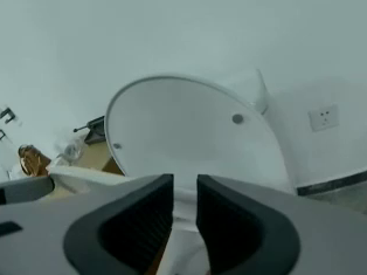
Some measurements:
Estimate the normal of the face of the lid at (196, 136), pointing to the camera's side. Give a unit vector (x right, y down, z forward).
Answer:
x=-0.35, y=0.62, z=-0.70
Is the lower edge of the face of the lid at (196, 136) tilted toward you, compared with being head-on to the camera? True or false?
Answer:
False
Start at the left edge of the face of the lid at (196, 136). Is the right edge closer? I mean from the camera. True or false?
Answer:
True
